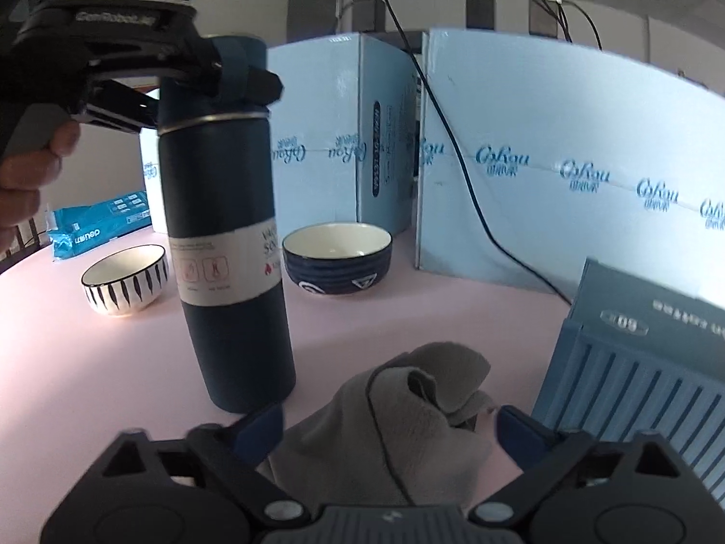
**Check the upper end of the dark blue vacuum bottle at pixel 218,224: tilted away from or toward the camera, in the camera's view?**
Toward the camera.

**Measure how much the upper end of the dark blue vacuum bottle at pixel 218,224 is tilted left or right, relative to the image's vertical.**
Left by 7°.

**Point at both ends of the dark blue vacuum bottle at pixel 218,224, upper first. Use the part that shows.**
211,38 and 257,410

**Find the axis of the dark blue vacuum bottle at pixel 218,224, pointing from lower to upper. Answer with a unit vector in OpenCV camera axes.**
x=0.02, y=-0.90, z=-0.44

